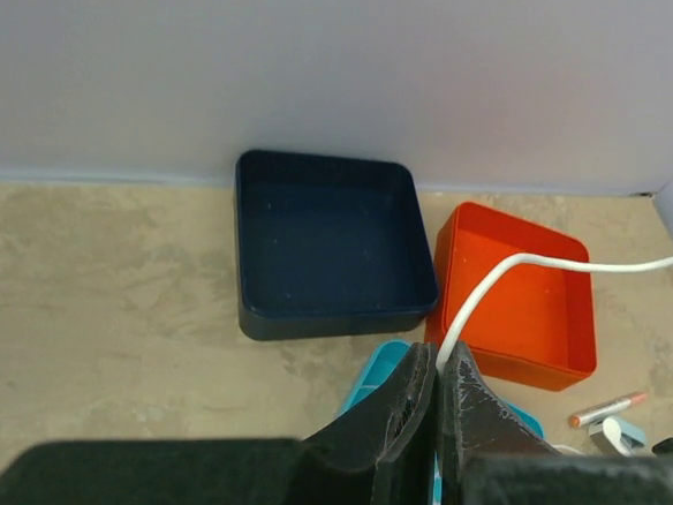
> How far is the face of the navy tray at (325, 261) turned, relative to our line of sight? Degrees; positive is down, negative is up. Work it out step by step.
Normal (right, down, forward): (0.20, -0.50, -0.84)
Result: -30
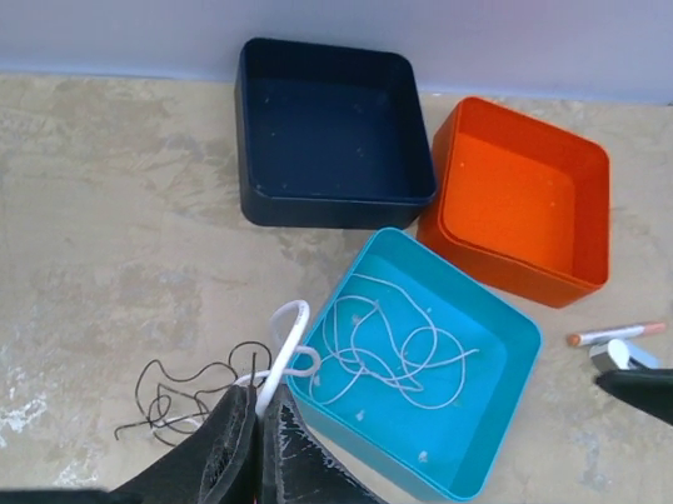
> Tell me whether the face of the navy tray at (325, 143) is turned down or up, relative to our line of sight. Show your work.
Normal (right, down, forward): (0.29, -0.42, -0.86)
Result: Up
